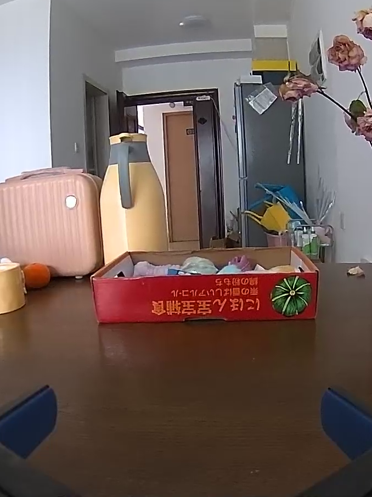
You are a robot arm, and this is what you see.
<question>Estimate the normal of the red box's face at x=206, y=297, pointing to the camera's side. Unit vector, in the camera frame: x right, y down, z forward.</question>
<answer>(-0.09, 0.22, -0.97)</answer>
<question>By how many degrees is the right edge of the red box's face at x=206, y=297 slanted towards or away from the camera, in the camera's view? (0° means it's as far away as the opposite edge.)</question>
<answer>3 degrees towards the camera</answer>
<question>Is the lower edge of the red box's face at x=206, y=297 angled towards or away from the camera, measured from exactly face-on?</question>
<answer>away from the camera</answer>
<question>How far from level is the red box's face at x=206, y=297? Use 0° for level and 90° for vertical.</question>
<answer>87 degrees</answer>
